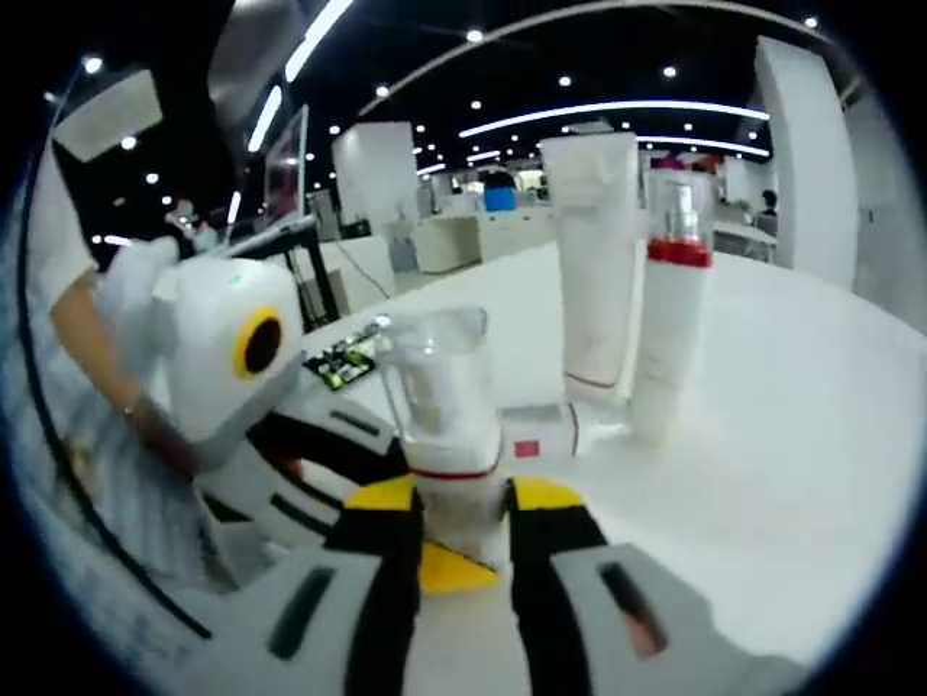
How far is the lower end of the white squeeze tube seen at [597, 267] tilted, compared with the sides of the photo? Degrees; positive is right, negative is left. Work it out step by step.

Ends: lower [588, 403]; upper [588, 133]
Result: 0

